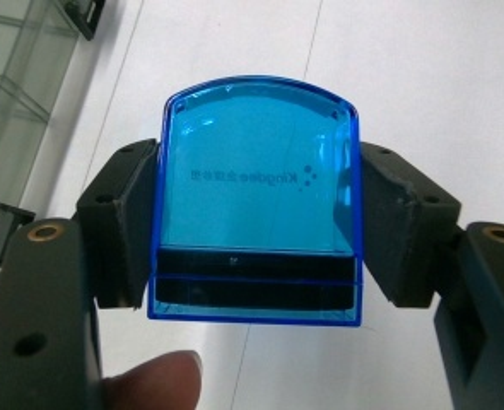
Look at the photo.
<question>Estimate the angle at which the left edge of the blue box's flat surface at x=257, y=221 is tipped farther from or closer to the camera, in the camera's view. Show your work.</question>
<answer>Normal (right, down, forward): [0.10, -0.12, -0.99]
Result: Closer by 7°.</answer>
